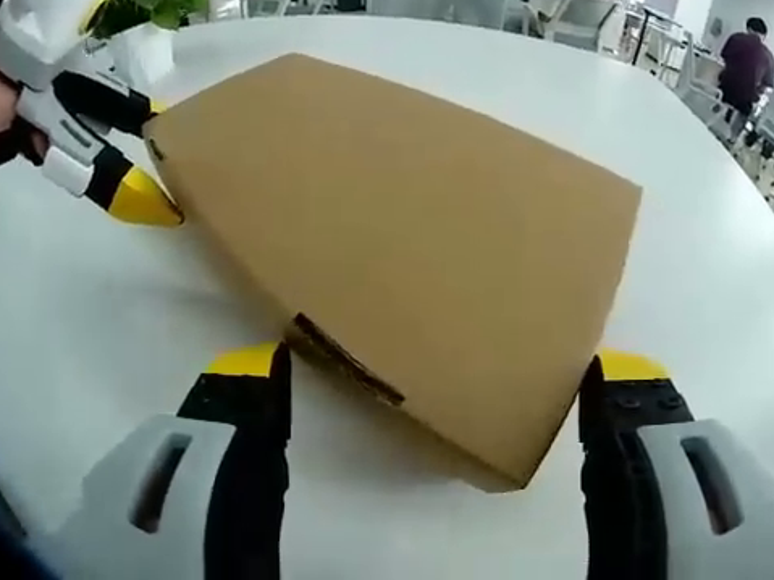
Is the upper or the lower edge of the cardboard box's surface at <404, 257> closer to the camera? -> the lower edge
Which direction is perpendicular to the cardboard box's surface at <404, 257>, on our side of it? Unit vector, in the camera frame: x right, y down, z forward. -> [-0.07, -0.50, -0.86]
